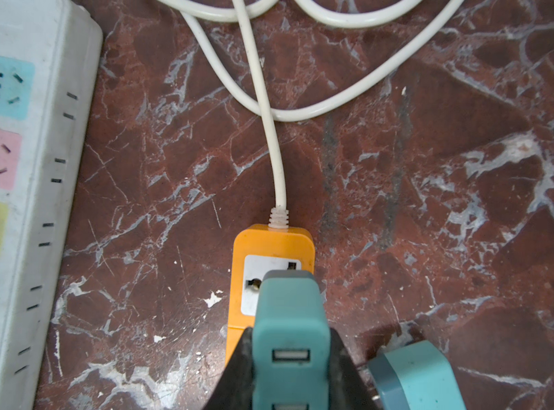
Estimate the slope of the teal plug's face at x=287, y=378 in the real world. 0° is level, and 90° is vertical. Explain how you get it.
Normal (right, down, forward): x=-0.05, y=0.05, z=-1.00
Up: x=-0.09, y=0.00, z=-1.00
Result: 4 deg
